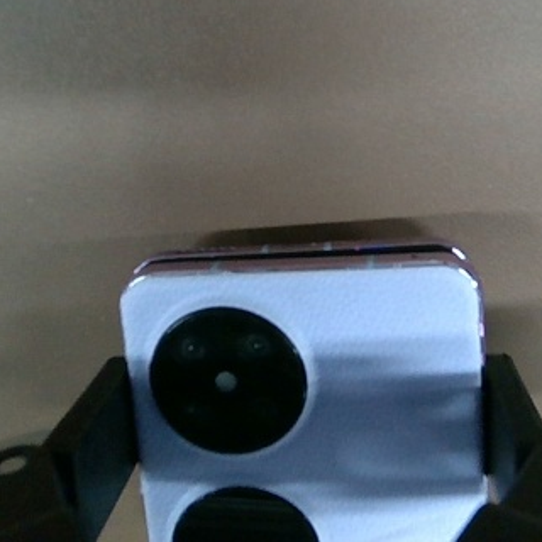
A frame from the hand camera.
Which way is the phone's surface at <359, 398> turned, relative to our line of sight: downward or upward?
down
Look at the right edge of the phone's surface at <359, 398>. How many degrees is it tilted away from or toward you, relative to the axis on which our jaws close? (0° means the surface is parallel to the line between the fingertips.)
1 degree toward
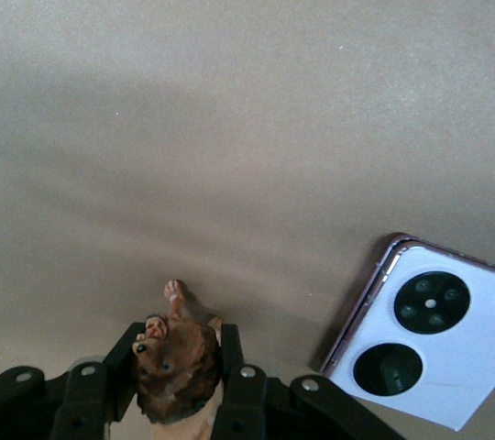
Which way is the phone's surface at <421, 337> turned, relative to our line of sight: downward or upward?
down
